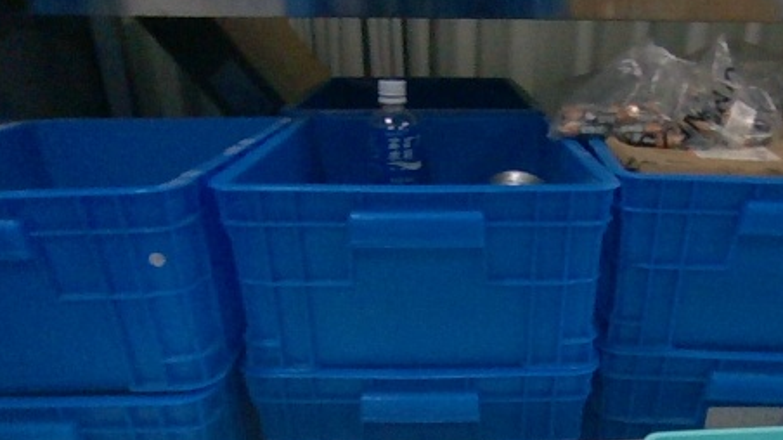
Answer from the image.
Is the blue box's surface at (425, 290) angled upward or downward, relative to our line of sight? Down.
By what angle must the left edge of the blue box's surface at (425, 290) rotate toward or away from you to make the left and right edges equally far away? Turn it 1 degree toward me.
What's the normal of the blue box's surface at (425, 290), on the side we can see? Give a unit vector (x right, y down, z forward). [-0.06, 0.29, -0.96]
